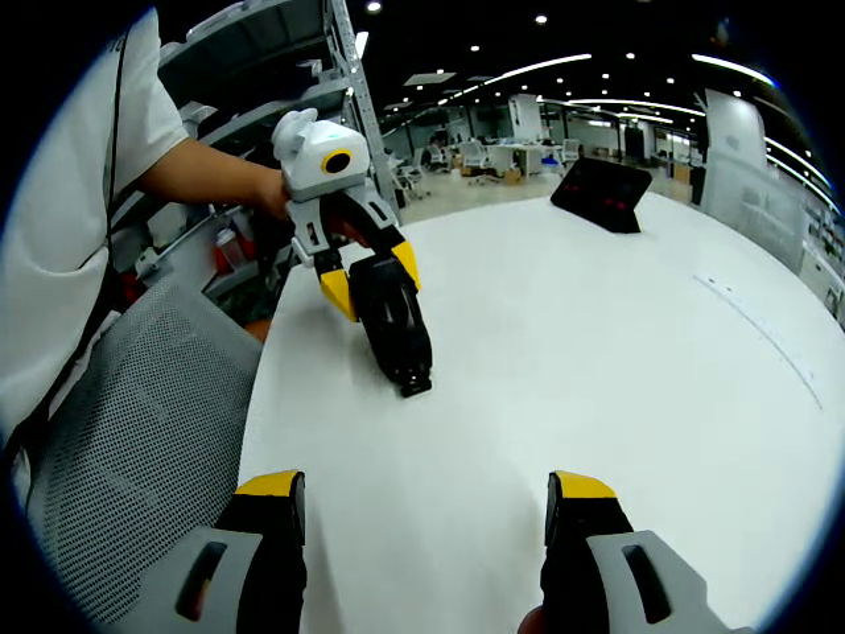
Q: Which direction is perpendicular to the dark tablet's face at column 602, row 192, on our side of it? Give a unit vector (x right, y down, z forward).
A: (-0.87, -0.31, -0.37)
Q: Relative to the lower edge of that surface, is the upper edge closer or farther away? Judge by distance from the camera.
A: farther away
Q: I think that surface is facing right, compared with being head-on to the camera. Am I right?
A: no
